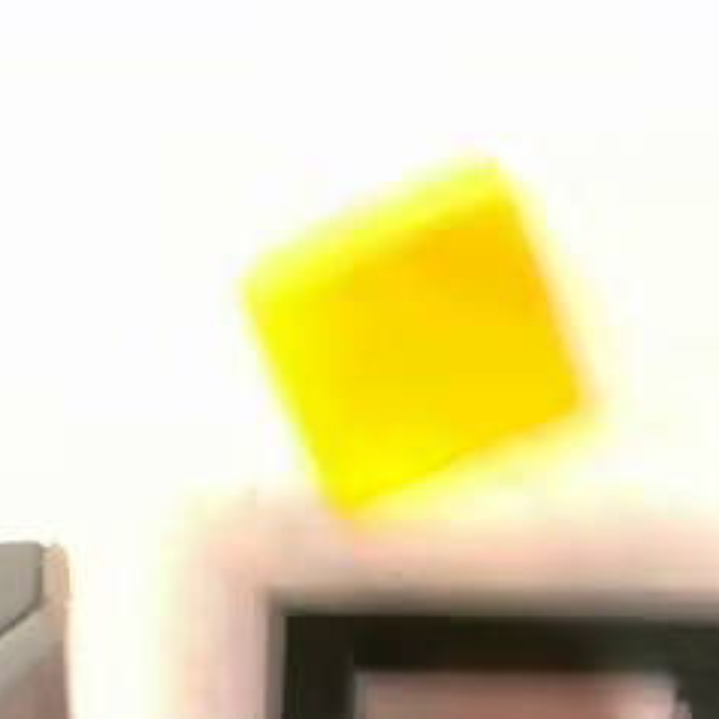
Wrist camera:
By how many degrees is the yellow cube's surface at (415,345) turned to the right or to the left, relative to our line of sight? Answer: to the right by 6 deg
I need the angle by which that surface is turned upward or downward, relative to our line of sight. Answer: downward by 10 deg
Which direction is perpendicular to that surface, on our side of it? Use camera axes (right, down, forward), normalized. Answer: [0.06, 0.18, -0.98]
